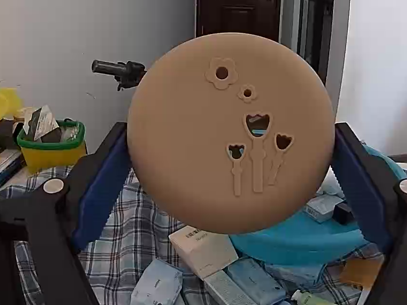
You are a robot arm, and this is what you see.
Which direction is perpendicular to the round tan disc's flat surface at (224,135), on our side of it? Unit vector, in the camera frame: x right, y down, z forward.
(-0.08, -0.13, -0.99)
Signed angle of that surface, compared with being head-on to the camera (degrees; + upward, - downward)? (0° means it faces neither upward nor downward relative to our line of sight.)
11
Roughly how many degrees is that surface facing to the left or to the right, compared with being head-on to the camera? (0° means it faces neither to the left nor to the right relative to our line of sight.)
1 degree left.
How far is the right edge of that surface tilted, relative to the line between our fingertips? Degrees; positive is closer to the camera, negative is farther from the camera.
0
